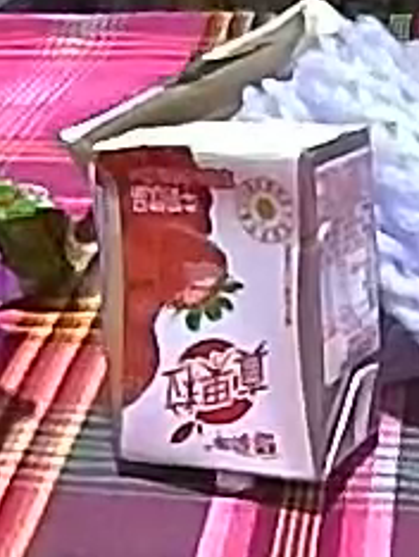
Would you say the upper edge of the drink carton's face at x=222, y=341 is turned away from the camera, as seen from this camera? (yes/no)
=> no
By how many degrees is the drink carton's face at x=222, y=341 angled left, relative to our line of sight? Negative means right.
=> 24
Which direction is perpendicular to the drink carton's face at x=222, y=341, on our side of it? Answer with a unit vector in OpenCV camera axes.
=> x=-0.41, y=0.17, z=-0.90
